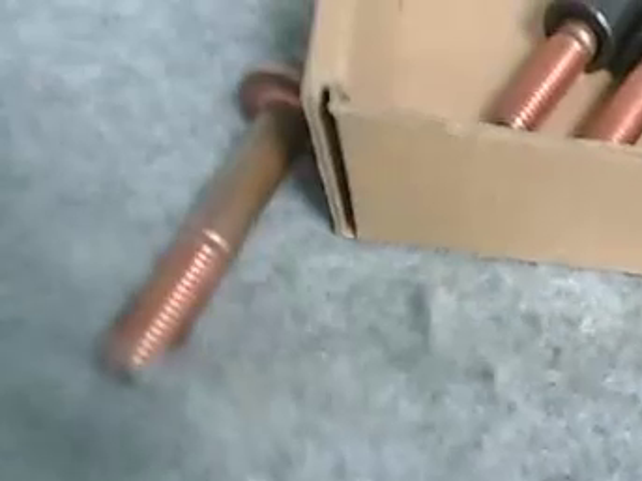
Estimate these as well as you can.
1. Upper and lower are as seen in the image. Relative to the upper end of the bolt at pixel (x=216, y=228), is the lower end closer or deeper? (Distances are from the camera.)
closer
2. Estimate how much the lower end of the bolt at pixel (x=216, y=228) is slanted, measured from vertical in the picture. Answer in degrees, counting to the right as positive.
-32
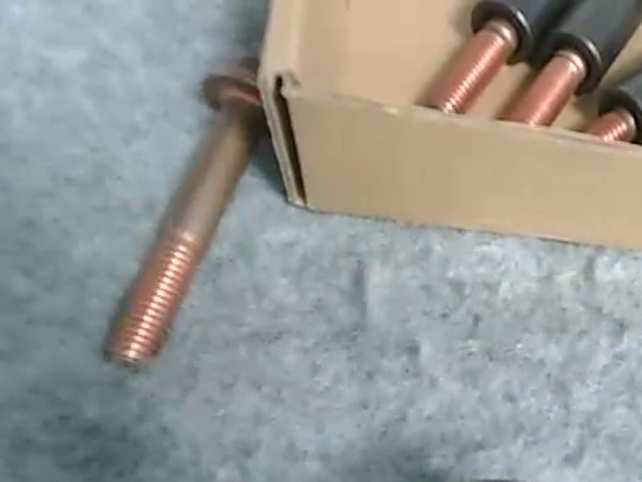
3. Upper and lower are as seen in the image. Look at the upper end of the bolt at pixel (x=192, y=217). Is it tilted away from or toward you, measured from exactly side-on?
away from me
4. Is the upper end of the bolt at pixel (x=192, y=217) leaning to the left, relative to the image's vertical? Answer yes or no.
no
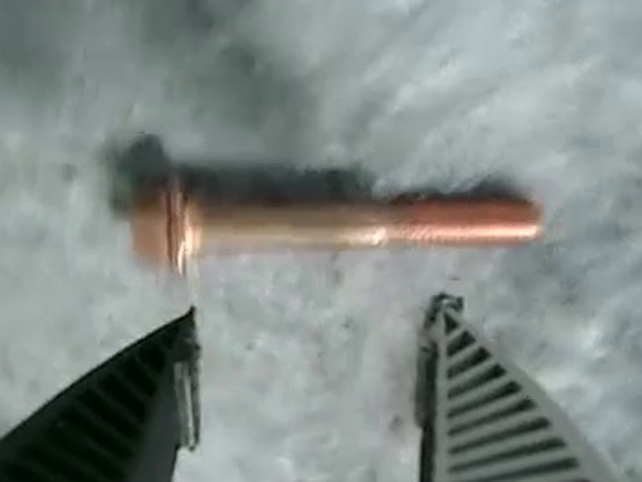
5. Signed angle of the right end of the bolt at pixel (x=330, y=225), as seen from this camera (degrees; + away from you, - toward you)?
1
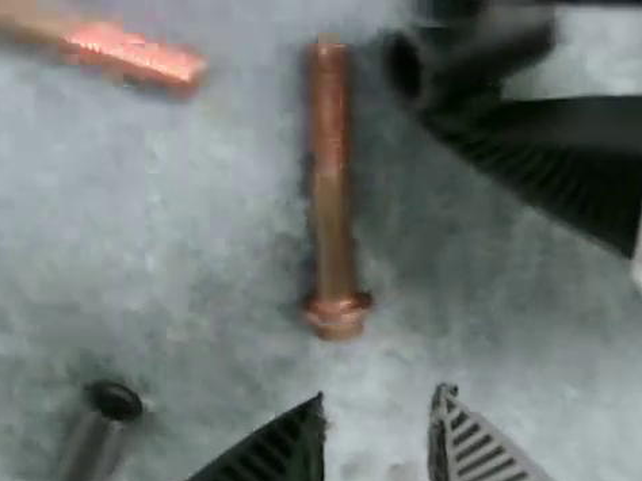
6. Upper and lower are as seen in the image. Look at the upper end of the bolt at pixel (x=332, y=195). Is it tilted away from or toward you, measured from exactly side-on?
toward me
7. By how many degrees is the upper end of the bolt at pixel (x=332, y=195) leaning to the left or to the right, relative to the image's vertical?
to the left by 2°
